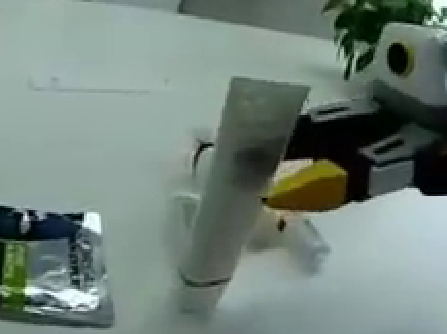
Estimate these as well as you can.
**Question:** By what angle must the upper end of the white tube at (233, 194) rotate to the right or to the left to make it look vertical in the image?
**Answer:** Turn it 20° to the left

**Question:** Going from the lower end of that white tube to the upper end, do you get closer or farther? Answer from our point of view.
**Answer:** Closer

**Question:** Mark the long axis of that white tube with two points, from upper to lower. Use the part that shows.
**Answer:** (275, 74) and (189, 312)

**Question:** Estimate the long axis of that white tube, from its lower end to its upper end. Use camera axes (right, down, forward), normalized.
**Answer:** x=0.28, y=-0.85, z=-0.44

